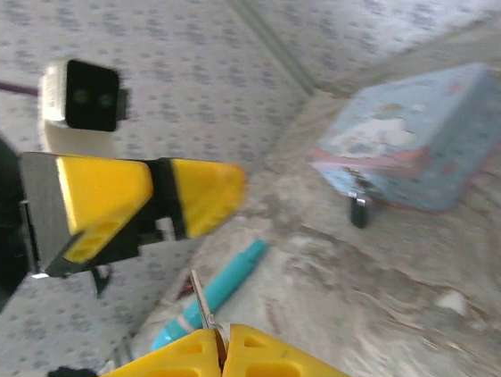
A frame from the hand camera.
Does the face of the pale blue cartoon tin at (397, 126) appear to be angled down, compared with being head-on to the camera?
Nope
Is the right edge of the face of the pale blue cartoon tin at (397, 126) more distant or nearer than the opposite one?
Nearer
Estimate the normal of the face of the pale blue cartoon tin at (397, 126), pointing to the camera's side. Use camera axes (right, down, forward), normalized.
x=-0.69, y=-0.62, z=-0.38
